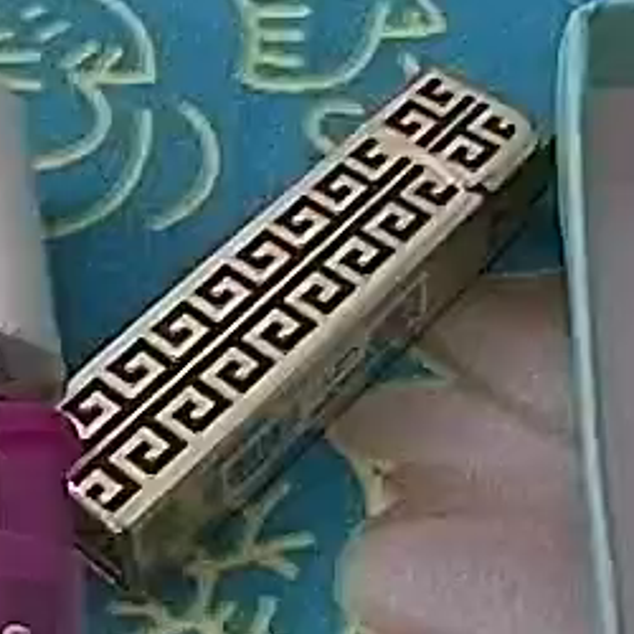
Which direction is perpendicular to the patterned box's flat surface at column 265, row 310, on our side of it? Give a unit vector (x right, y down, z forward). (-0.03, -0.64, -0.77)
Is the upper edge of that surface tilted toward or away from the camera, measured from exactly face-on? Away
